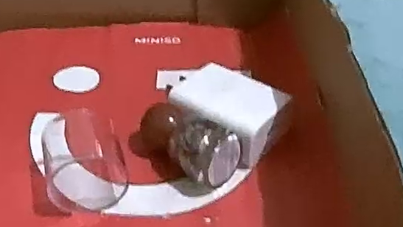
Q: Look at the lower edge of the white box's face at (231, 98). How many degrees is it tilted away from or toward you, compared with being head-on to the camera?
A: 56 degrees toward me
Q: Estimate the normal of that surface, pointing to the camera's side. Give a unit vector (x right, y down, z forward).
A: (0.02, -0.81, -0.58)
